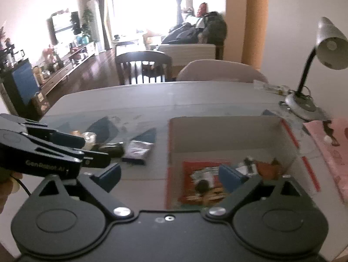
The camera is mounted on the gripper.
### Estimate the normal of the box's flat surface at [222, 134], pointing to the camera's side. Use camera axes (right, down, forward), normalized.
(-0.01, 0.62, -0.78)

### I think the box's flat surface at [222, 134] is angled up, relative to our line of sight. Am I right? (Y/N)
N

